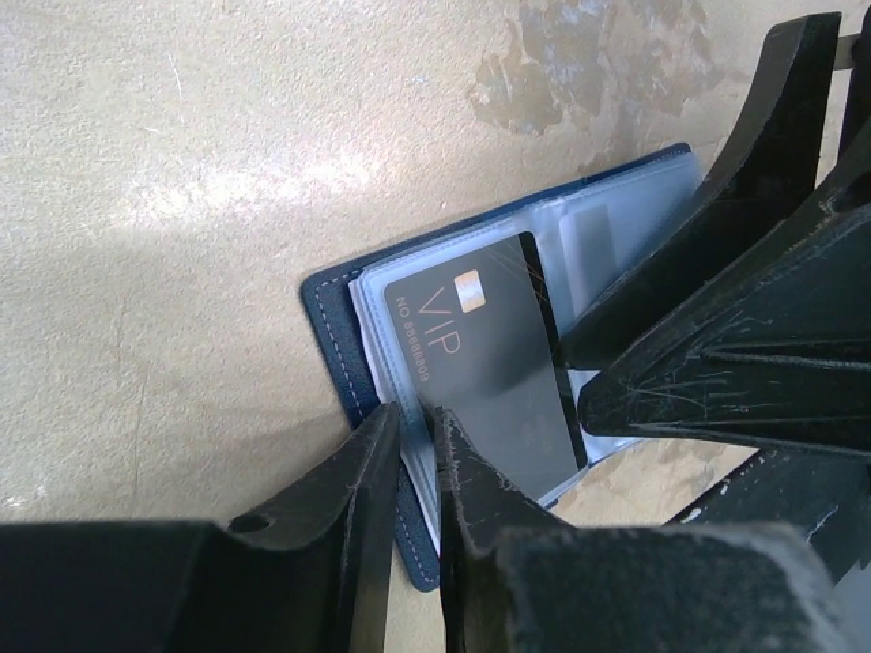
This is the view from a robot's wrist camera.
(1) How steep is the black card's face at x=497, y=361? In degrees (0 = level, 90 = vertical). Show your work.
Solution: Normal (right, down, forward): (0.47, 0.07, -0.88)
Up: (0.51, 0.08, -0.86)
Result: 2°.
